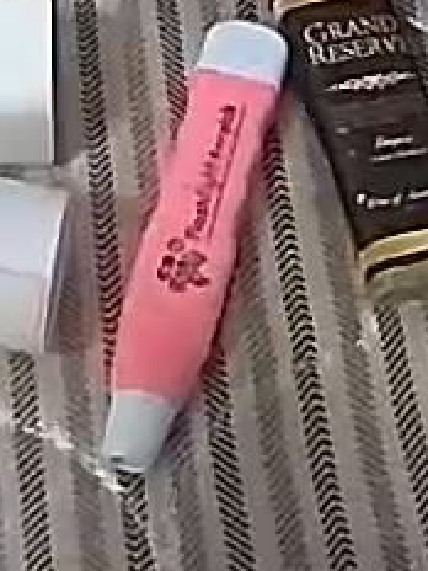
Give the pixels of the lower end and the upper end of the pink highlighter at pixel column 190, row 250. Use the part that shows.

column 126, row 476 and column 252, row 21

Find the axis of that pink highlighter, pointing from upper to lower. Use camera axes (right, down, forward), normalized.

(-0.23, 0.88, -0.42)

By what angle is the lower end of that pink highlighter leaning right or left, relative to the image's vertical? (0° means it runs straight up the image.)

15 deg left

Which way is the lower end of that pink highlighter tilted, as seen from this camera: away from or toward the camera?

toward

